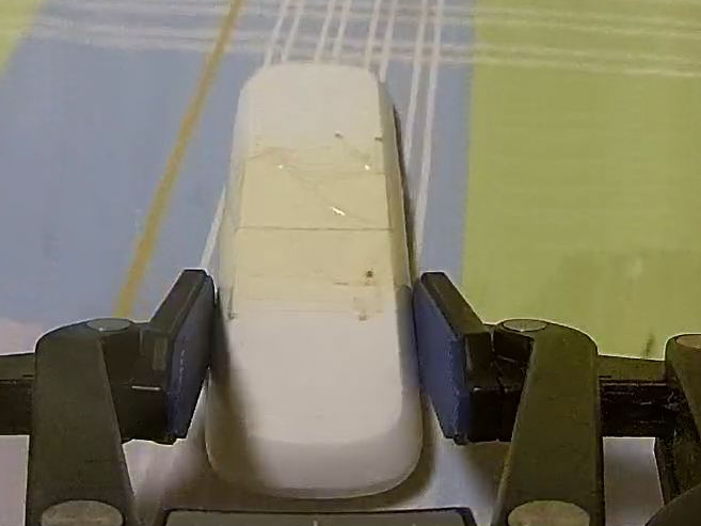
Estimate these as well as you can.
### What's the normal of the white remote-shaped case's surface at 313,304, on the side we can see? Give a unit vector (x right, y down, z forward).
x=0.01, y=-0.60, z=-0.80

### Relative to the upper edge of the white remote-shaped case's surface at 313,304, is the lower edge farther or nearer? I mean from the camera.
nearer

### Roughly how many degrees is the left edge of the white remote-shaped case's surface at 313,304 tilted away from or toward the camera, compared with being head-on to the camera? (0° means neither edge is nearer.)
2° away

